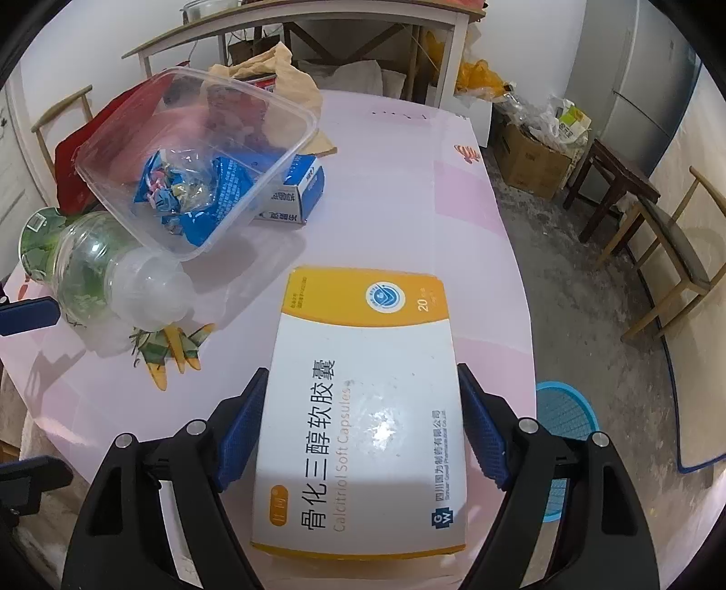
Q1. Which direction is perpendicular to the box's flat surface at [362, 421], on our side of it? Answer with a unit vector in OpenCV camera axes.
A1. (0.08, -0.64, -0.76)

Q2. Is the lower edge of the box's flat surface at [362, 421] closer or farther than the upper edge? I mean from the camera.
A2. Closer

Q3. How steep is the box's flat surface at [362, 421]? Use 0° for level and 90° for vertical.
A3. 5°

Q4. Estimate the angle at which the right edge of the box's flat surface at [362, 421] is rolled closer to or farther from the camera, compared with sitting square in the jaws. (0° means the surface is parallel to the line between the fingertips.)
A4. Farther by 4°

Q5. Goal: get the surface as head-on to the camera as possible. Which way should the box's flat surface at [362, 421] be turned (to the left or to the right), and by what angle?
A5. Turn it left by 5°

